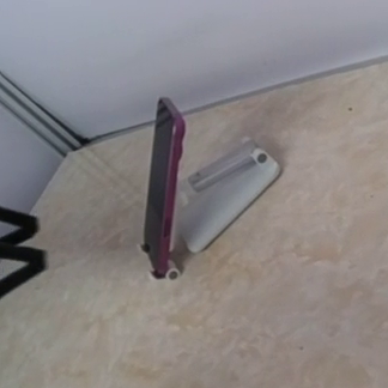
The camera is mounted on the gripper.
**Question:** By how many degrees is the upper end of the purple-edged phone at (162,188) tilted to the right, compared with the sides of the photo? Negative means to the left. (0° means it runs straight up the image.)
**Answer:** 6

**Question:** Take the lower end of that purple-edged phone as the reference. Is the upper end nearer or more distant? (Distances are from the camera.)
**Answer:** nearer

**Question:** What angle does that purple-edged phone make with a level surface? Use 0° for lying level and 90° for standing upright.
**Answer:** 40°

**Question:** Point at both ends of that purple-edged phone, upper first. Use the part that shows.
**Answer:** (172,99) and (153,278)

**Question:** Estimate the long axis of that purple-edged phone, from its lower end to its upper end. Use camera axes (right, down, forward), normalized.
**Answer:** [0.12, -0.91, -0.39]

